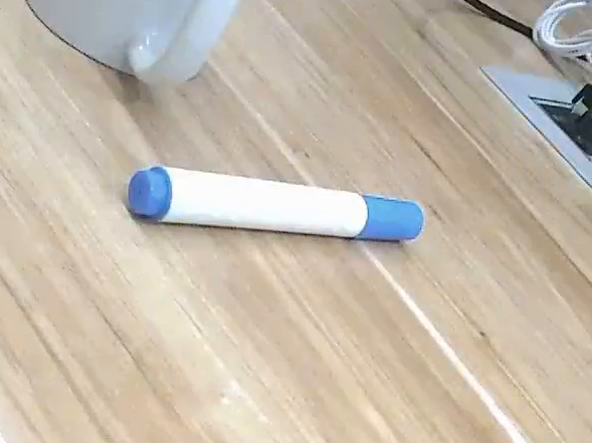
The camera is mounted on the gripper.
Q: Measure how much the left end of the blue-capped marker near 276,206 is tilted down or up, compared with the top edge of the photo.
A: 6° up.
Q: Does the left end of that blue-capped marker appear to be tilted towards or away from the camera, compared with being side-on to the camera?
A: Towards.
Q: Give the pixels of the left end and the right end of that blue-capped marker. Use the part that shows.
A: 127,190 and 423,224
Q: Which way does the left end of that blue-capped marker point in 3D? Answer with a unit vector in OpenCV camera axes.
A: [-0.74, -0.07, -0.66]
